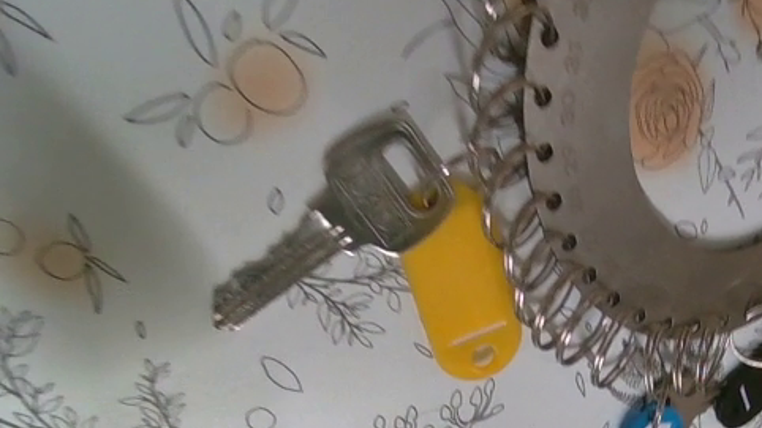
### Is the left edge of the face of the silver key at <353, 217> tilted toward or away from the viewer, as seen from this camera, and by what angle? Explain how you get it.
Normal (right, down, forward): [0.15, 0.21, -0.97]
Result: 7 deg toward the viewer

